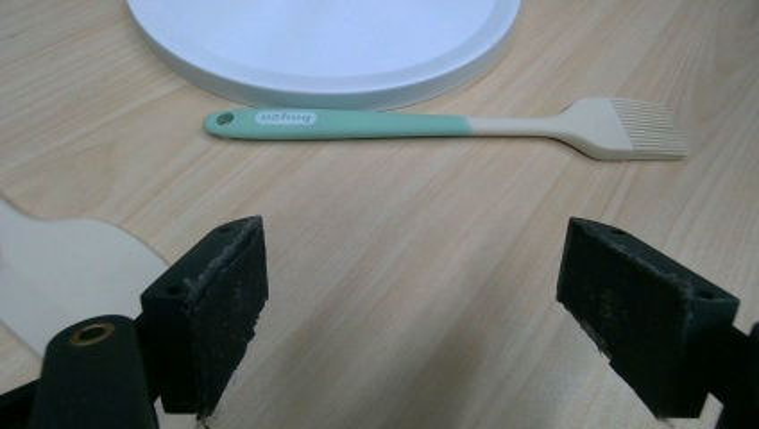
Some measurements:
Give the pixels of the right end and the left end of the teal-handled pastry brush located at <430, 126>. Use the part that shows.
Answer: <691, 129> and <203, 125>
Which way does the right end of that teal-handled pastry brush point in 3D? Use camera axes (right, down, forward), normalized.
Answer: [1.00, -0.01, 0.08]
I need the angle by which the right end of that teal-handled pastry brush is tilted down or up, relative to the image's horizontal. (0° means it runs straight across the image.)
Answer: 0°.
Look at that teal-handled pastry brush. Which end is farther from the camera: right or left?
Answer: The right end.
